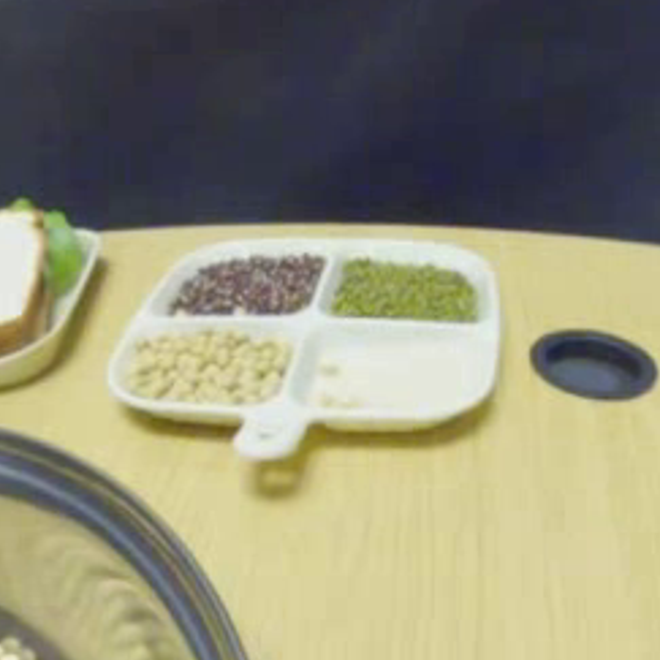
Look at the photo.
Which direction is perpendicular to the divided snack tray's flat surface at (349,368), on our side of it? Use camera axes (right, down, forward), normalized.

x=-0.04, y=-0.85, z=-0.53

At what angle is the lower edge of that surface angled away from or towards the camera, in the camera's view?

towards by 55°

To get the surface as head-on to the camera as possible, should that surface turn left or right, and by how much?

turn it right by 2°

